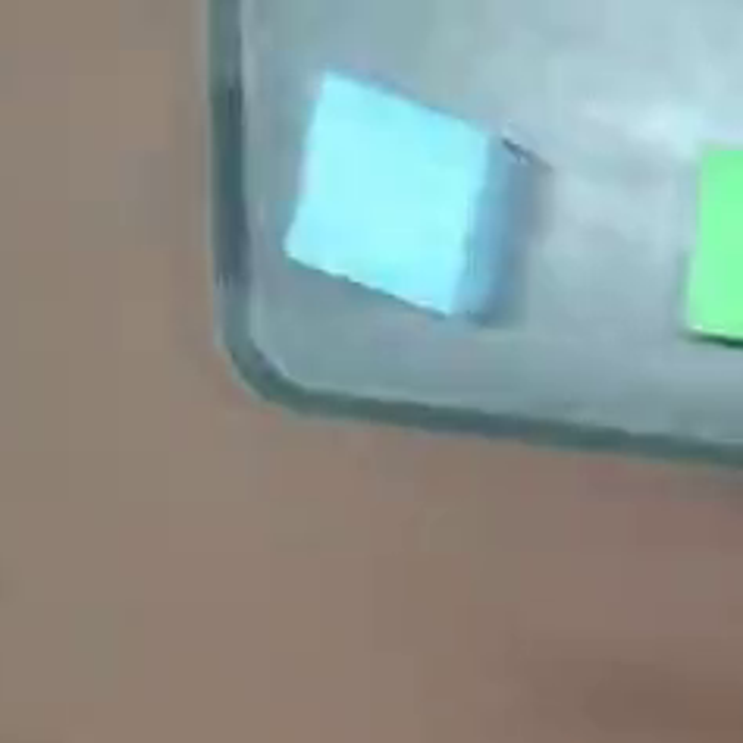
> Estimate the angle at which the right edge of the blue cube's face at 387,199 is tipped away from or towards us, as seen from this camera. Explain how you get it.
Normal (right, down, forward): (-0.27, 0.09, -0.96)
Result: 15 degrees towards us
